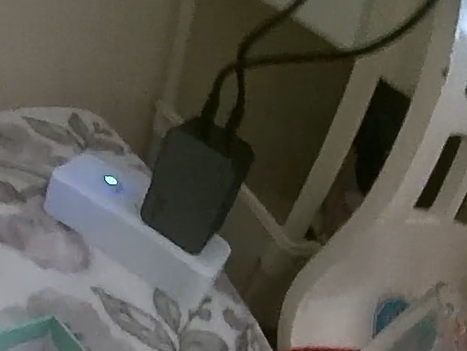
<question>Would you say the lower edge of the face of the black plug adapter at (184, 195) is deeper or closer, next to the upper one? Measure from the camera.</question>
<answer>Deeper</answer>
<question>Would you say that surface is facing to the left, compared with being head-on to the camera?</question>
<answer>Yep</answer>
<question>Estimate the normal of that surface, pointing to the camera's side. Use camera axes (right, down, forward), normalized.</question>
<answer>(-0.27, 0.31, -0.91)</answer>
